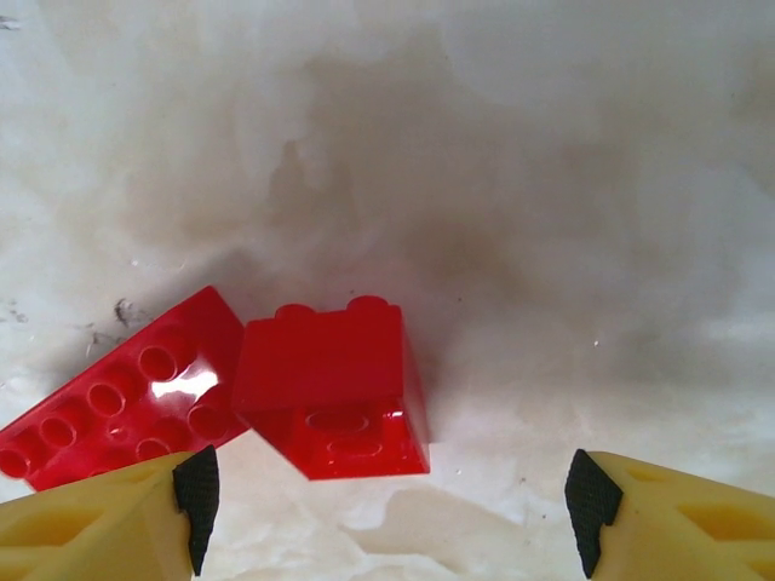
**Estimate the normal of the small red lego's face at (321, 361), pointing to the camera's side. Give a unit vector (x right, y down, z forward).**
(-0.18, -0.49, -0.85)

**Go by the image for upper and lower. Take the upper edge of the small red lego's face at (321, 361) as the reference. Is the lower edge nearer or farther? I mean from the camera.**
nearer

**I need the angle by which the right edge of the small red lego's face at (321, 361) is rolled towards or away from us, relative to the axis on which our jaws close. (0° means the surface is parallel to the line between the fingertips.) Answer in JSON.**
{"direction": "towards", "degrees": 11}

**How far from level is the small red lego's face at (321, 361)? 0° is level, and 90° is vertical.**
46 deg

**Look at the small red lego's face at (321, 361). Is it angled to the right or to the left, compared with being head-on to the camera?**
left

